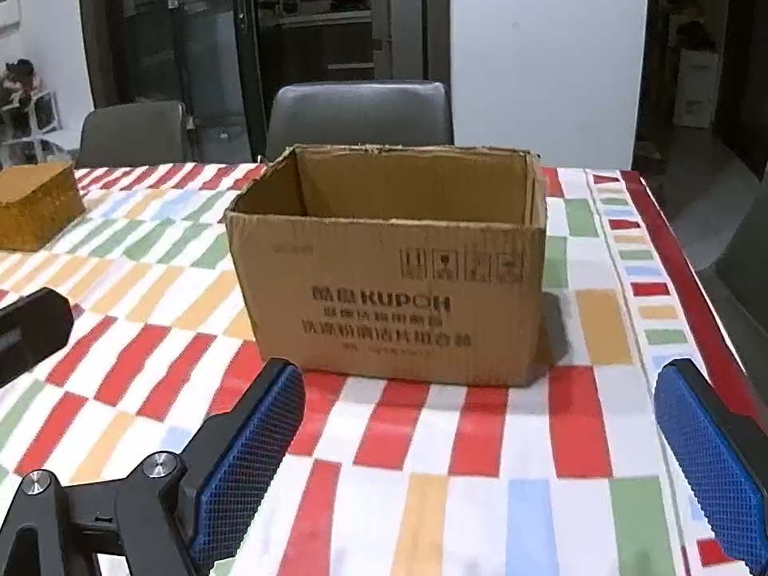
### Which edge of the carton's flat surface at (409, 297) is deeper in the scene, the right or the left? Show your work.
Normal (right, down, forward): x=-0.23, y=0.60, z=-0.77
Result: The left edge.

